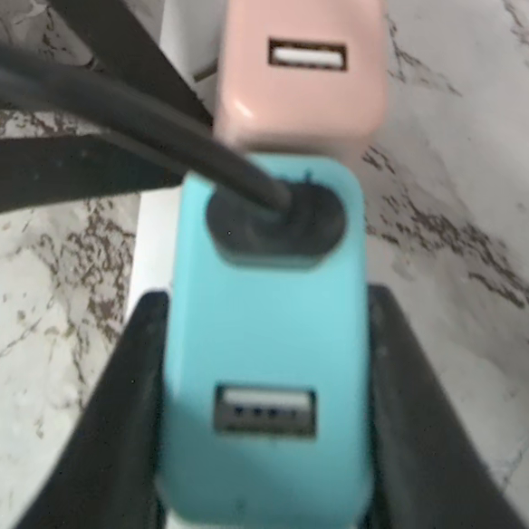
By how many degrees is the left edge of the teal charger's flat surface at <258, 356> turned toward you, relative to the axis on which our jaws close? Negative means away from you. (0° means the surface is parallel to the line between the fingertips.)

2

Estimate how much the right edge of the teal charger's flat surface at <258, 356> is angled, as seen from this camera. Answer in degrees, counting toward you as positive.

-2

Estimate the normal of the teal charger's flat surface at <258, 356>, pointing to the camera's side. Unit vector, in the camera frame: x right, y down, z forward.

(0.05, -0.01, -1.00)

